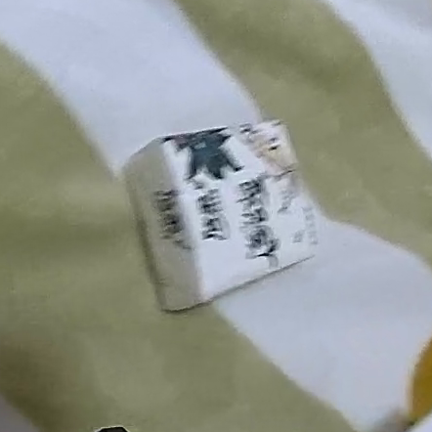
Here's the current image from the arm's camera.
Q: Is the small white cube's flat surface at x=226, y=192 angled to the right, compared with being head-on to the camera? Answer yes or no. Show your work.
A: Normal (right, down, forward): (0.52, -0.41, -0.75)
Result: Yes
